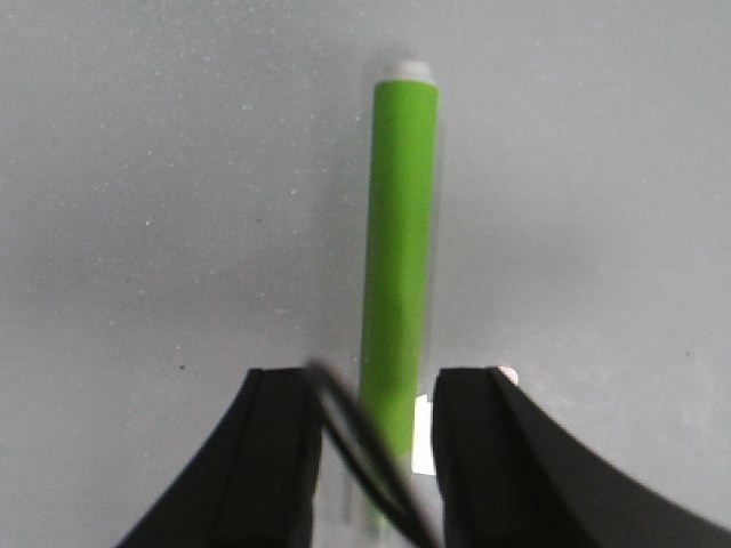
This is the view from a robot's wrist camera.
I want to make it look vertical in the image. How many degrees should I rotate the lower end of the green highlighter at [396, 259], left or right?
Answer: Turn it right by 3°
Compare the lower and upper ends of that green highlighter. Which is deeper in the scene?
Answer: Lower
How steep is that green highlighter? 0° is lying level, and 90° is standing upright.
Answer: 3°
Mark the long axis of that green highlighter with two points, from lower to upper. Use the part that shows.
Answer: [385, 456] and [408, 60]
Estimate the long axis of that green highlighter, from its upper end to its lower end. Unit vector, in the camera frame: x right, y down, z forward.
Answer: [-0.05, 0.98, 0.17]
